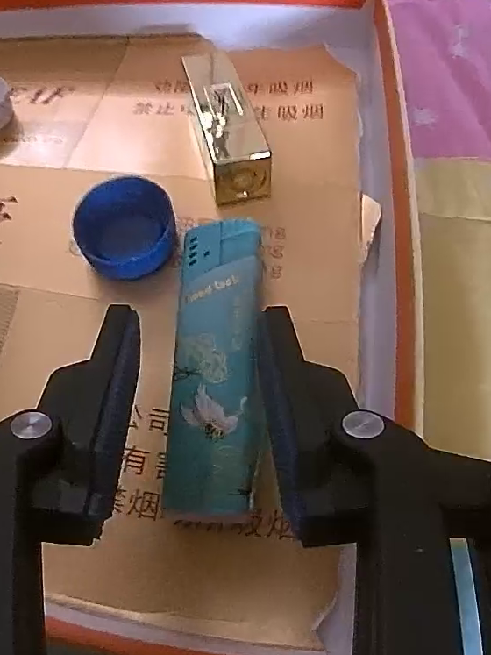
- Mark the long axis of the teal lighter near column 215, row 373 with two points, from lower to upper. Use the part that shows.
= column 208, row 525 and column 220, row 219
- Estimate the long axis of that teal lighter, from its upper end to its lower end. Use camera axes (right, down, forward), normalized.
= [-0.01, 0.93, -0.36]
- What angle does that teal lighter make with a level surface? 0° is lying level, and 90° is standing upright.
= 4 degrees
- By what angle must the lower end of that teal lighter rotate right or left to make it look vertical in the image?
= Turn it right by 2 degrees
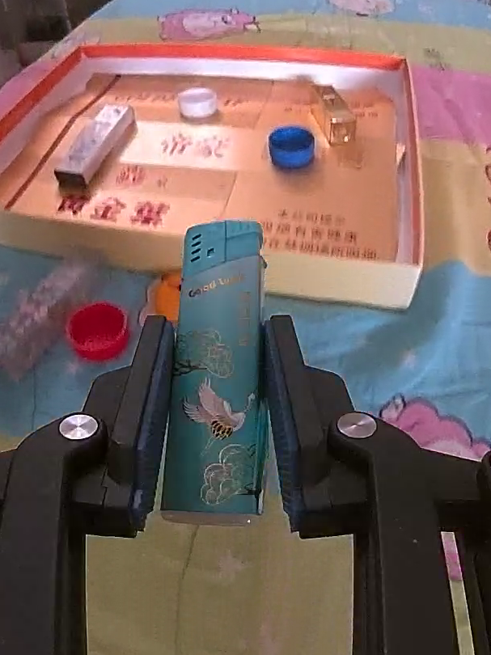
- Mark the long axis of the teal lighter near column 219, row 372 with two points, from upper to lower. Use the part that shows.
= column 226, row 219 and column 211, row 523
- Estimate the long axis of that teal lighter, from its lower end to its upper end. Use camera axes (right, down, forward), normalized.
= [0.01, -0.87, 0.50]
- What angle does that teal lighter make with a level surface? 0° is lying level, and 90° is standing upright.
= 5 degrees
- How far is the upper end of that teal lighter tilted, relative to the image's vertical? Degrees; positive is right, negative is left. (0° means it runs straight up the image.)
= 3
